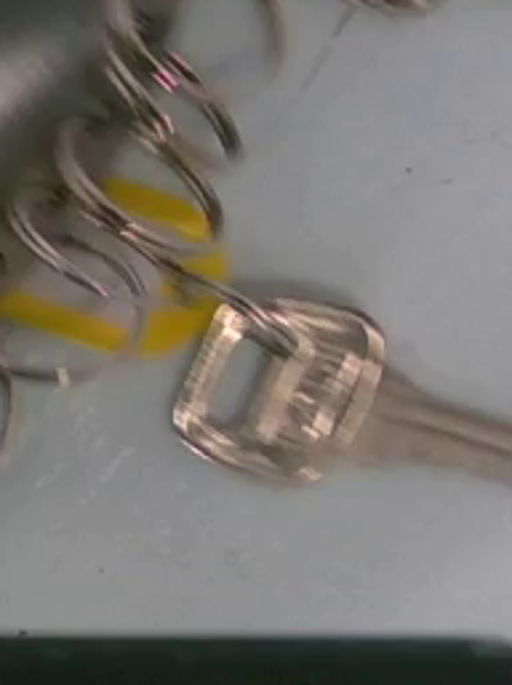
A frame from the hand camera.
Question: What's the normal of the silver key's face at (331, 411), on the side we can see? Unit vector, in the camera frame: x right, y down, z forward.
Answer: x=0.35, y=0.08, z=-0.93

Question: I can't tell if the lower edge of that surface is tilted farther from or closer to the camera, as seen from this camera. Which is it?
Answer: farther

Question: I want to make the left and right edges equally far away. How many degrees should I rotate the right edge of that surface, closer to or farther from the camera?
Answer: turn it closer to the camera by 24°

